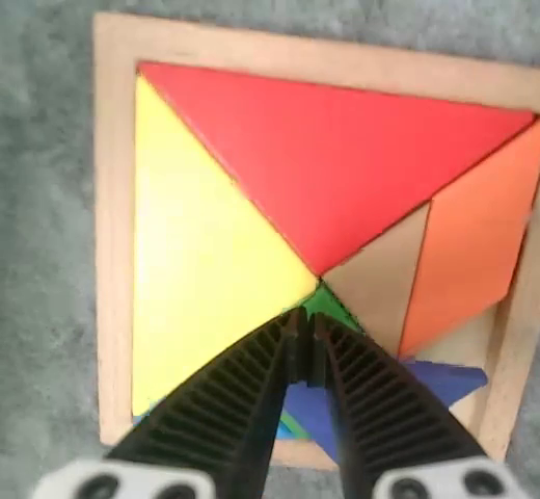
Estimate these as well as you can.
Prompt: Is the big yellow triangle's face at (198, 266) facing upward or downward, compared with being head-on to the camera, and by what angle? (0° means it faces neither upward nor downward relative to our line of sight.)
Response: 19 degrees down

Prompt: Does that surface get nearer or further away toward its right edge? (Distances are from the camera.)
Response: nearer

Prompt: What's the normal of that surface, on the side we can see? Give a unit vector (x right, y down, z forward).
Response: (-0.17, 0.27, -0.95)

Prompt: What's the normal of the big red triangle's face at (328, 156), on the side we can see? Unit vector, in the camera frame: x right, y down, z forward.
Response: (-0.15, 0.27, -0.95)

